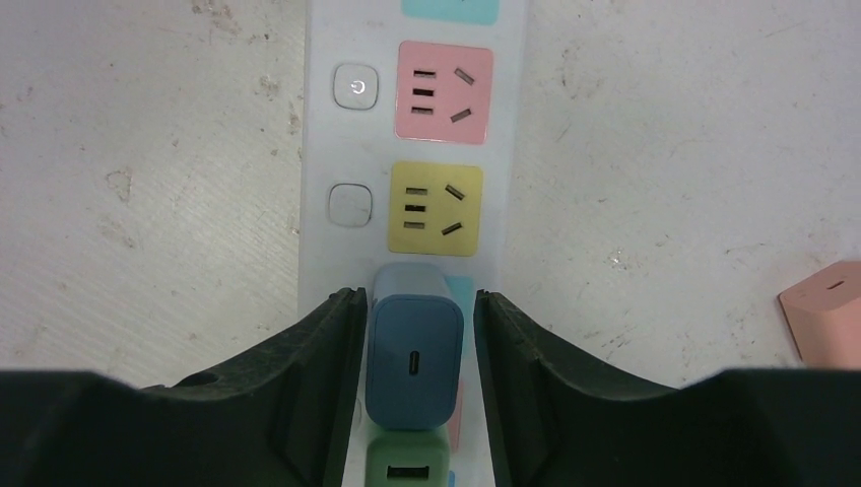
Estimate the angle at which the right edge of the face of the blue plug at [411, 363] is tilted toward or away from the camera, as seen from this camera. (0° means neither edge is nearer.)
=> away by 2 deg
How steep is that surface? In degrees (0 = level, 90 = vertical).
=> 4 deg
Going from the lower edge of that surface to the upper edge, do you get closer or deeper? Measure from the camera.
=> closer
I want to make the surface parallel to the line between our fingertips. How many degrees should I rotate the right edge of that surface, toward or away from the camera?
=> turn it toward the camera by 3 deg
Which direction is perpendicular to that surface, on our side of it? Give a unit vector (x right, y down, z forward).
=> [0.07, 0.11, -0.99]
